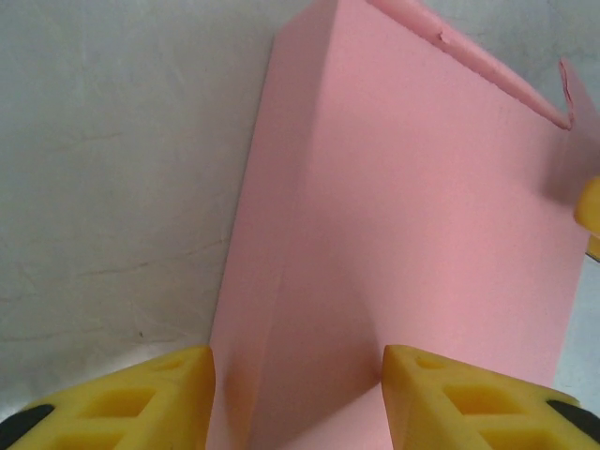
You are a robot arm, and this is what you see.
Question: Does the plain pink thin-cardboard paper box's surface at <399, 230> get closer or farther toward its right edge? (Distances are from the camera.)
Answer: Farther

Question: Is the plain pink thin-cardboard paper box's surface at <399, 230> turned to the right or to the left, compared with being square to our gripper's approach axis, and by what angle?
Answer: Right by 32°

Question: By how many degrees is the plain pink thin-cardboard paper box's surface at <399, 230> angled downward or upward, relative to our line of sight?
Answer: Down by 9°

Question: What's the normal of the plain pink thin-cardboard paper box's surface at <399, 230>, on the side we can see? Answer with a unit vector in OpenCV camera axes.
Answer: x=0.52, y=0.10, z=-0.85

